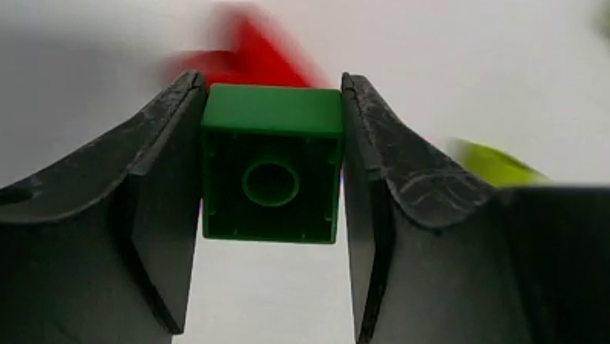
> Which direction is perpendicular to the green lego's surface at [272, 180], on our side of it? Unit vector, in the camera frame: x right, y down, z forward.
(0.02, 0.61, -0.80)
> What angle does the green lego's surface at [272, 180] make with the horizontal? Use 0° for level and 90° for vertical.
26 degrees
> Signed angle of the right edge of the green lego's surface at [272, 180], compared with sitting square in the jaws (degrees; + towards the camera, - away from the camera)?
-1
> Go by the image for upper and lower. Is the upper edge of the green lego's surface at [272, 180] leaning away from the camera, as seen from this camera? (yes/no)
no
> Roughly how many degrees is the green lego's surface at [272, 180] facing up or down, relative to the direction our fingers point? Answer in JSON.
{"direction": "up", "degrees": 28}
